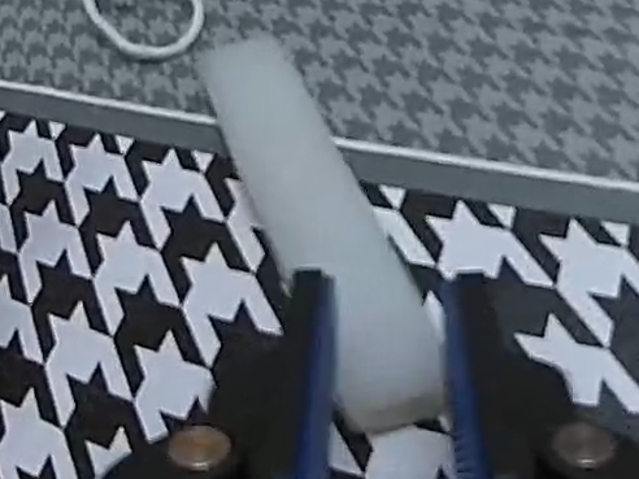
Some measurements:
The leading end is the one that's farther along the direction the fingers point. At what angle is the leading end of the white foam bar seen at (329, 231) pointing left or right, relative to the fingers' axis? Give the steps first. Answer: Ends: upper (229, 42); lower (433, 417)
Axis, lower to upper (right, down, forward): [-0.38, -0.72, 0.58]
Fingers: [0.08, -0.43, 0.90]
Result: left by 28°
